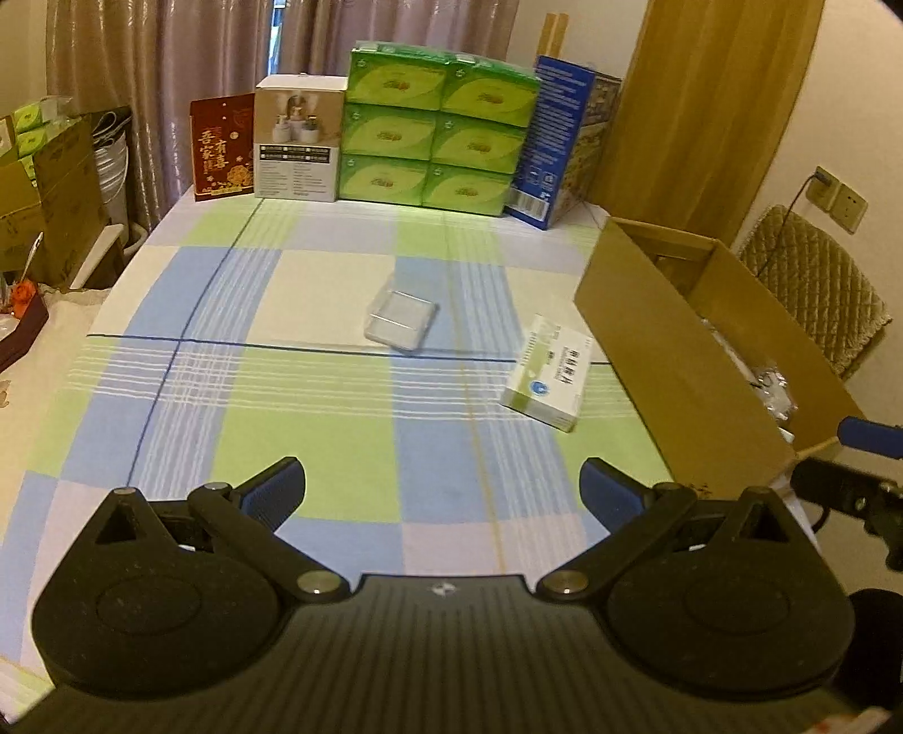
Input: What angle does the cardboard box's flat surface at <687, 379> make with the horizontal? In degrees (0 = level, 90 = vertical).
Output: 88 degrees.
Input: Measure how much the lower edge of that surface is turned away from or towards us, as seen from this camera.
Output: 6 degrees away from us.
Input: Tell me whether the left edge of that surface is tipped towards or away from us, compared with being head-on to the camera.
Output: Away from us.
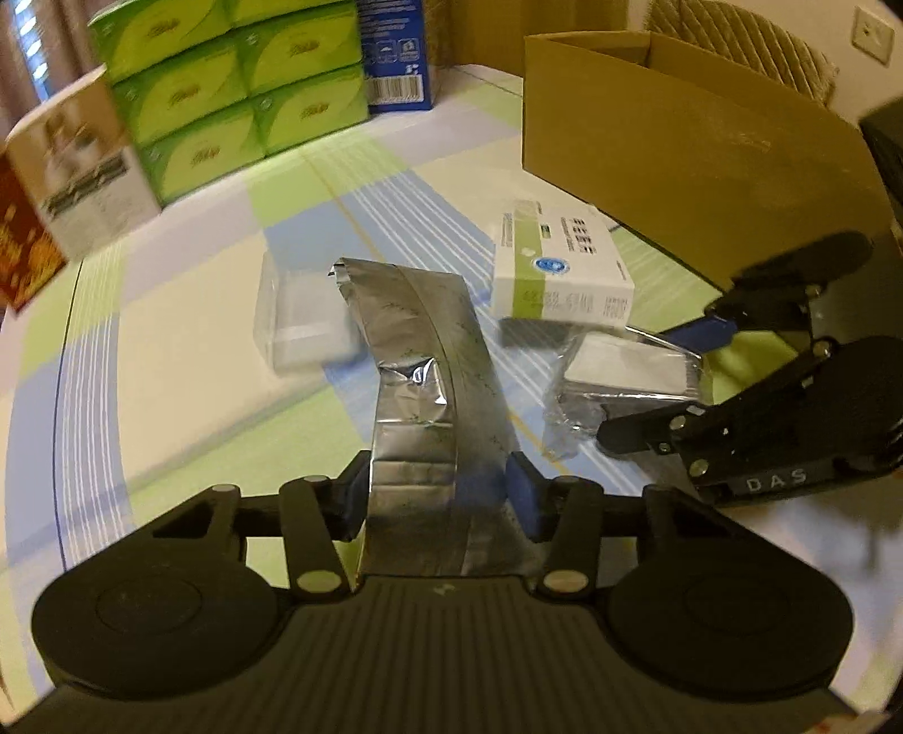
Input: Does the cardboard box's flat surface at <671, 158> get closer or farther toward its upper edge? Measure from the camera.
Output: Closer.
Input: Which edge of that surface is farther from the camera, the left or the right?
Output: The left edge.
